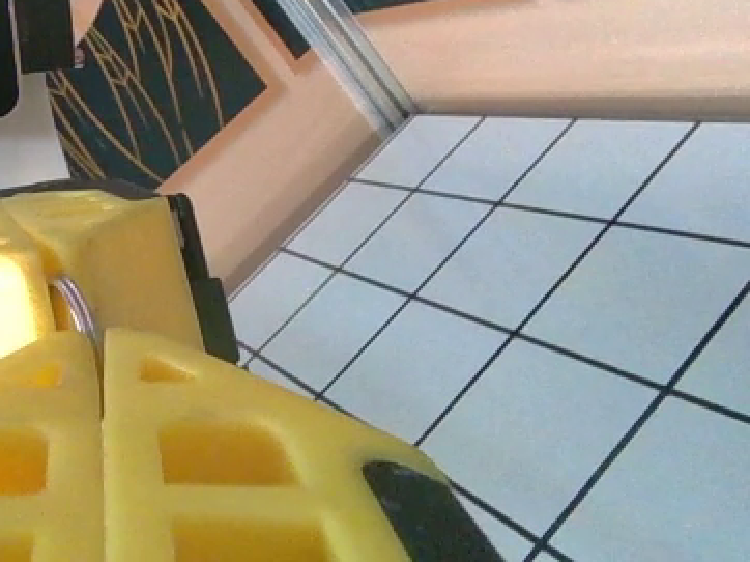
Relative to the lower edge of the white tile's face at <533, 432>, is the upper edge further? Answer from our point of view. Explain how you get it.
Normal (right, down, forward): (-0.52, -0.69, -0.51)
Result: Yes
